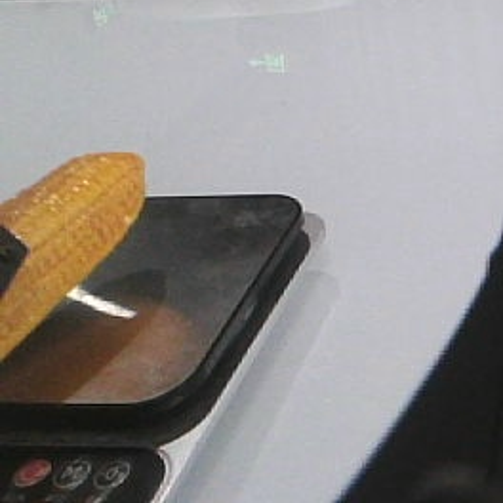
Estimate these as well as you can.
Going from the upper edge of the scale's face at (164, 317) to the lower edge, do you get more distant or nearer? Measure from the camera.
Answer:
Nearer.
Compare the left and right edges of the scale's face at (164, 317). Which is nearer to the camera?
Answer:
Right.
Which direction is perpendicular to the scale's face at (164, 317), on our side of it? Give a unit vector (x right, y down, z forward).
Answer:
[-0.22, -0.83, -0.52]
